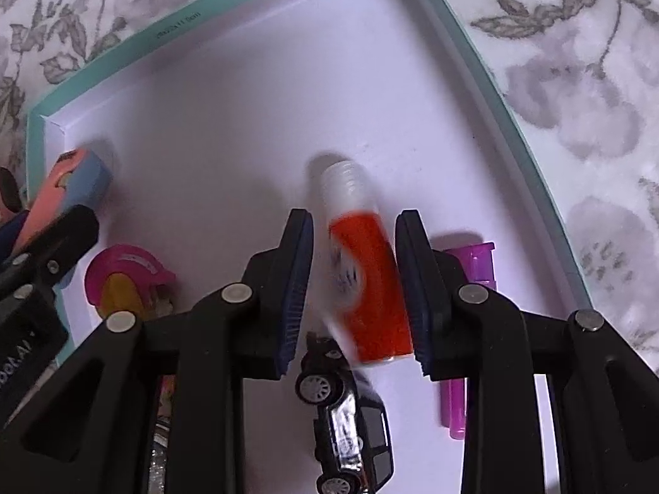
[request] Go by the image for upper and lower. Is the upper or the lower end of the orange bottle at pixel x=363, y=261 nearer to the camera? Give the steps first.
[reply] Ends: upper x=341, y=161; lower x=386, y=360
Axis, lower to upper (right, down, forward): [-0.15, -0.89, 0.43]
Result: Lower.
